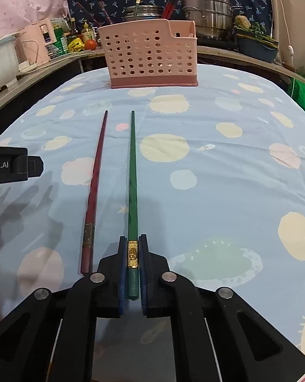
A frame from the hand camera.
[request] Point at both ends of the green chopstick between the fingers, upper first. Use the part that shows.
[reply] <132, 110> and <133, 299>
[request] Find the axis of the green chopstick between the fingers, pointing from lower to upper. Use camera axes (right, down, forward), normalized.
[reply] x=-0.07, y=-0.73, z=0.68
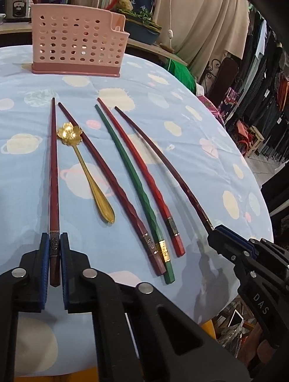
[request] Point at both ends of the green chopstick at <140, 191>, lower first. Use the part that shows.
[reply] <171, 283> and <95, 105>
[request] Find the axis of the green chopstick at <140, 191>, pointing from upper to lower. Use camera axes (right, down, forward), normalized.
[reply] x=0.39, y=0.85, z=-0.36
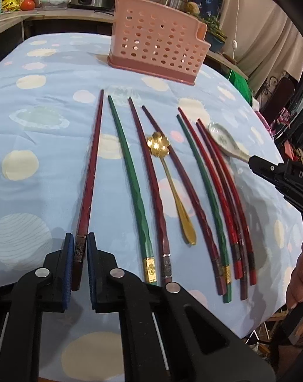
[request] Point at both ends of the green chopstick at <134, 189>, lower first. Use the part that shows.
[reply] <150, 284> and <108, 96>
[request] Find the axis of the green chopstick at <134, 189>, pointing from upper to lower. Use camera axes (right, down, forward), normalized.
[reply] x=0.24, y=0.90, z=-0.37
